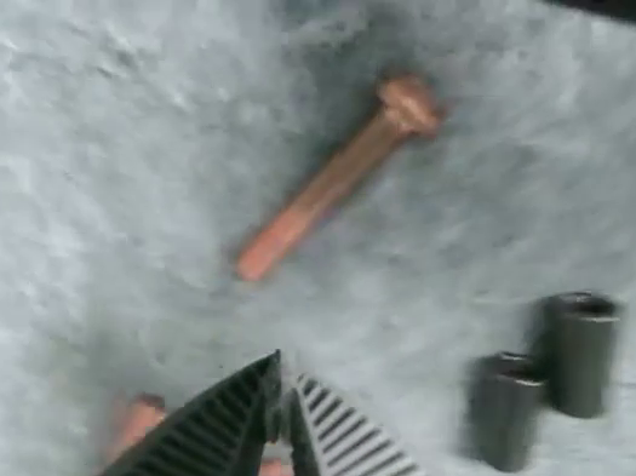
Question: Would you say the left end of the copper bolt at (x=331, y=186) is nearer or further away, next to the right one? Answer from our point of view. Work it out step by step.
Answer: Ends: left (x=241, y=276); right (x=428, y=88)
Axis, right to left (right, down, forward): [-0.70, 0.67, 0.27]
Result: Further away

